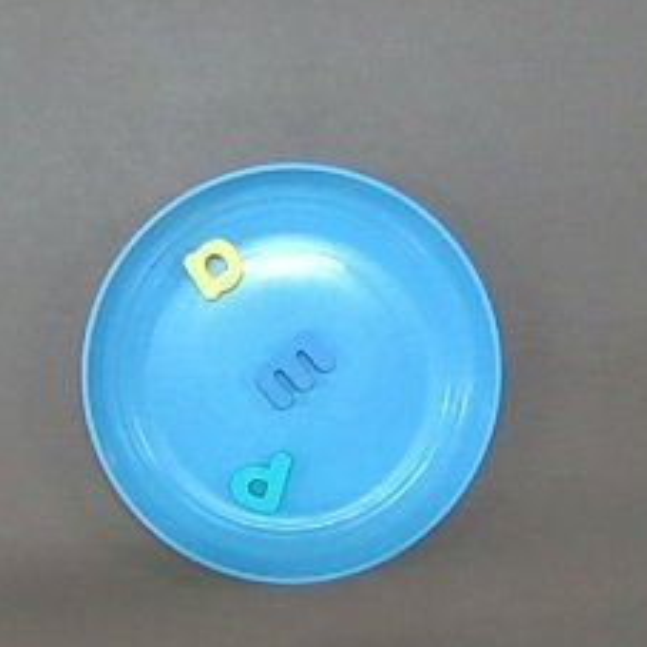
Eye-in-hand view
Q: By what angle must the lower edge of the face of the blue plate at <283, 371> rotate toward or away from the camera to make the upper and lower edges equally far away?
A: turn it toward the camera by 3°
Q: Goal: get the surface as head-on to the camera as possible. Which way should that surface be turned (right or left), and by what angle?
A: turn it left by 4°
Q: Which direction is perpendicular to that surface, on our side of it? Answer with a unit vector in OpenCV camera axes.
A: [0.11, 0.01, -0.99]
